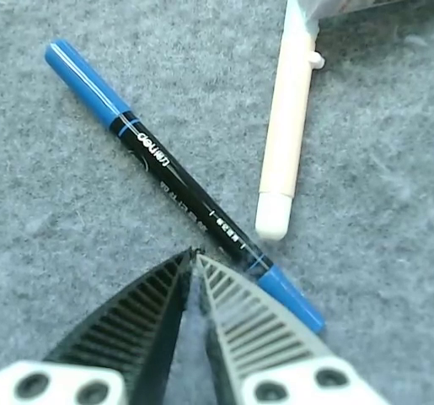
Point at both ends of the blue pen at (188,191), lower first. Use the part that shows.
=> (319,331) and (49,44)
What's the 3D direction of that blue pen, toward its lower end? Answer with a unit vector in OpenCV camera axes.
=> [0.69, 0.72, -0.08]
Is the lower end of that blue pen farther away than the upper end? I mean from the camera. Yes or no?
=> no
